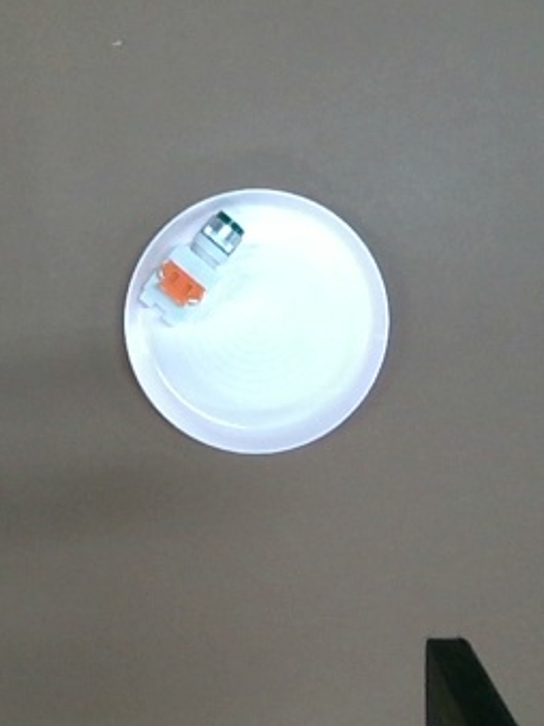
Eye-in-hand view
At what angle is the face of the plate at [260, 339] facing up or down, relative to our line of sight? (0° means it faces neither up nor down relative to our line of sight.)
Down by 4°
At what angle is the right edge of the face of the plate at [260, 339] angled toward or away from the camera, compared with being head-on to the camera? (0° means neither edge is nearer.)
Away by 1°
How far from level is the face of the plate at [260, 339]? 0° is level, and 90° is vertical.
1°
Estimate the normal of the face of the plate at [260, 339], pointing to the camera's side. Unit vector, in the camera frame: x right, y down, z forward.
(0.04, 0.10, -0.99)
